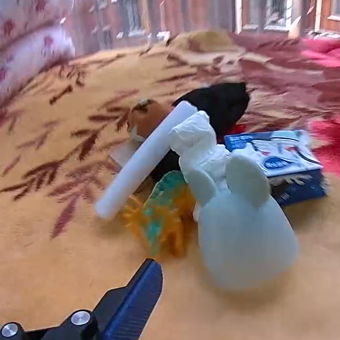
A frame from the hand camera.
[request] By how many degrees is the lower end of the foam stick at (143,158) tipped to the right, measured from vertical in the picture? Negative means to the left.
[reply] -37
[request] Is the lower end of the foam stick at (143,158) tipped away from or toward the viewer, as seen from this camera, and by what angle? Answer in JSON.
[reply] {"direction": "away", "degrees": 2}
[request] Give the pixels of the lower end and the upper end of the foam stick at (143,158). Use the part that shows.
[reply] (102,218) and (189,102)
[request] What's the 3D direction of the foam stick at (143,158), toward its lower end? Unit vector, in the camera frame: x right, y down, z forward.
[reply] x=-0.61, y=0.79, z=0.00
